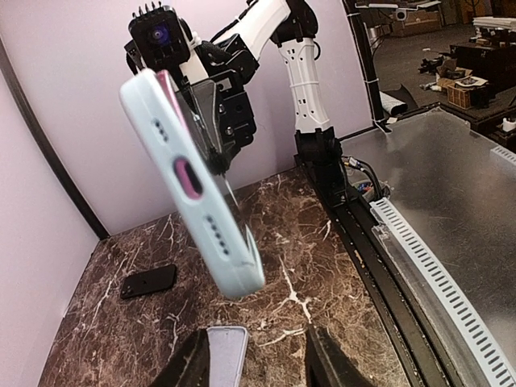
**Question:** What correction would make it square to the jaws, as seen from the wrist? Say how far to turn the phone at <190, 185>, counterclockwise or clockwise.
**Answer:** Turn it clockwise by 26°

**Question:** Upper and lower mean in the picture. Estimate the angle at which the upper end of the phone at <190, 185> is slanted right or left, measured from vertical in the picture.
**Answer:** Left by 27°

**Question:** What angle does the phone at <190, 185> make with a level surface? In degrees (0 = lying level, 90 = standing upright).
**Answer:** 65°

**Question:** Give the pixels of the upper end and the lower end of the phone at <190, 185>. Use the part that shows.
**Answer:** <138, 72> and <249, 295>

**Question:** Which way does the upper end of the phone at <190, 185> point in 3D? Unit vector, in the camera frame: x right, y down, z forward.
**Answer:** [-0.44, -0.89, -0.09]

